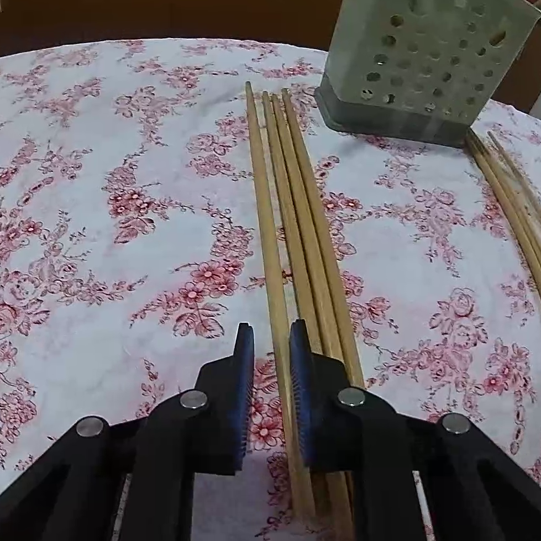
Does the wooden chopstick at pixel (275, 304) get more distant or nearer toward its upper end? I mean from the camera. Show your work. Ends: upper (249, 82); lower (302, 522)
Axis, lower to upper (right, down, forward): [-0.10, -0.86, 0.50]
Result: more distant
